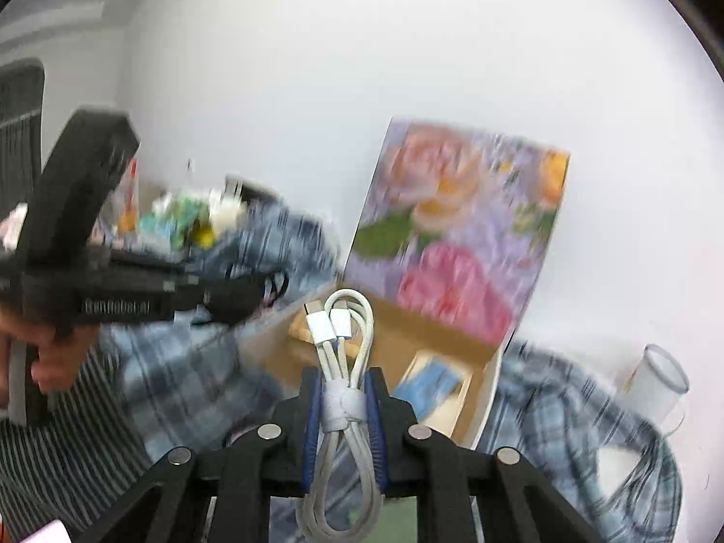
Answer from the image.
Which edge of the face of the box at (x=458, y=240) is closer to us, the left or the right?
right

